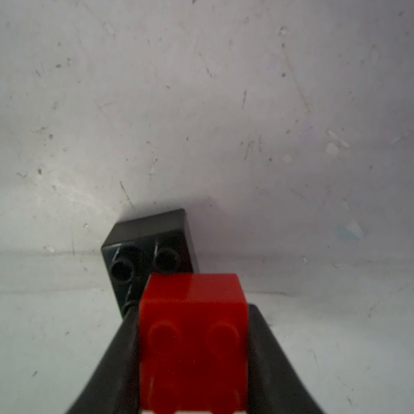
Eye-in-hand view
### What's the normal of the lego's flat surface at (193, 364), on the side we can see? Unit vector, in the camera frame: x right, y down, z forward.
(0.04, 0.06, -1.00)

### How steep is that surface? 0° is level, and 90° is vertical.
18°

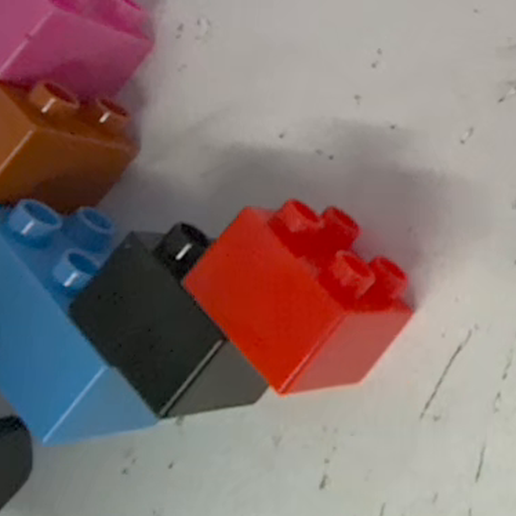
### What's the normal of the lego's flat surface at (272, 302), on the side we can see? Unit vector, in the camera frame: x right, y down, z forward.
(-0.54, -0.04, -0.84)

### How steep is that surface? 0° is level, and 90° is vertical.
2°

